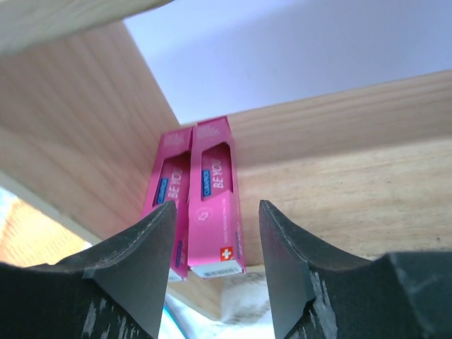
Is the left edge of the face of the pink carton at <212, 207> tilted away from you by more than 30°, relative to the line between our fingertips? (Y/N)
N
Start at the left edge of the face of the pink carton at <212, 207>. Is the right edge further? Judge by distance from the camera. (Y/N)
N
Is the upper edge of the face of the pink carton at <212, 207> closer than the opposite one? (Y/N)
N
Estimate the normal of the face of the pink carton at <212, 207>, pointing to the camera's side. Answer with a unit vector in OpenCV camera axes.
(-0.25, -0.62, -0.74)
